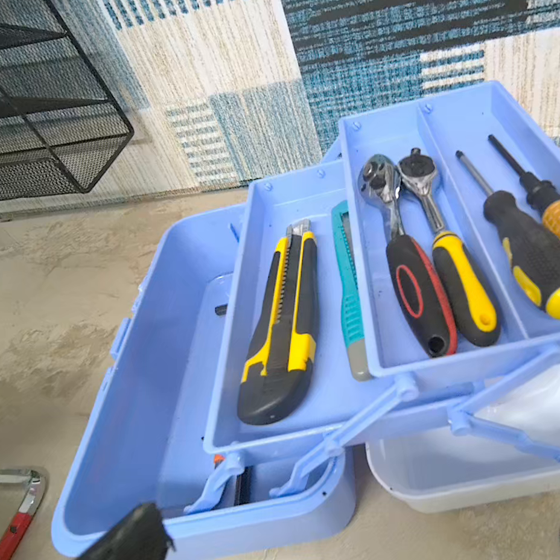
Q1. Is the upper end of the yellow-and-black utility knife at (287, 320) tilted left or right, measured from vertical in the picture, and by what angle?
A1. Right by 7 deg.

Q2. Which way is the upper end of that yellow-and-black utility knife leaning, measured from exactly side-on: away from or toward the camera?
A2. Away from the camera.

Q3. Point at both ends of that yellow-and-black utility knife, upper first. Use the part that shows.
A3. (300, 217) and (274, 427)

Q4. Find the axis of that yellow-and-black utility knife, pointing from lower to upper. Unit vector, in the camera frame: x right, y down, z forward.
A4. x=0.11, y=-0.67, z=0.74

